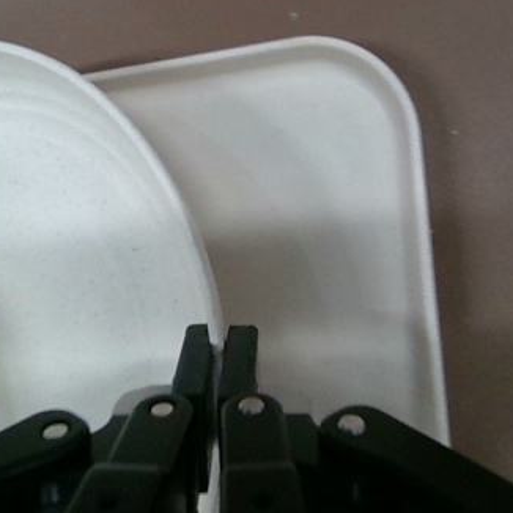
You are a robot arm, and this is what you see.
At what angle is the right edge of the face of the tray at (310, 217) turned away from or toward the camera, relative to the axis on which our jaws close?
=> Toward the camera by 21 degrees.
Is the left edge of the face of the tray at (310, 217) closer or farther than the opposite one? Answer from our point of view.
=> Farther.
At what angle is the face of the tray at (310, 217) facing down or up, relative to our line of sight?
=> 0 degrees.
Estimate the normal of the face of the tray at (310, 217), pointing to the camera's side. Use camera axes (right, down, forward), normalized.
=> [-0.37, 0.06, -0.93]
